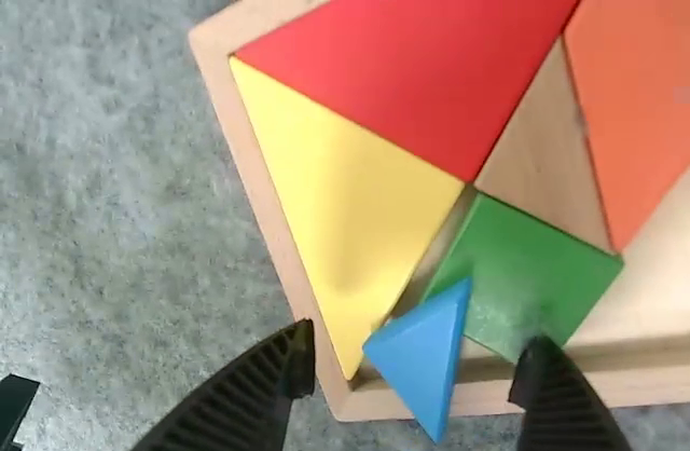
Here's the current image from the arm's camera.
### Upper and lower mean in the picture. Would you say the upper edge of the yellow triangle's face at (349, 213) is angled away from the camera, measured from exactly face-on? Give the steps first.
Normal (right, down, forward): (-0.38, 0.28, -0.88)
Result: No

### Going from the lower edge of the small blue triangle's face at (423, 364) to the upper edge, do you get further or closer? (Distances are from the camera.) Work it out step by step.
Normal (right, down, forward): (-0.42, 0.23, -0.88)
Result: Closer

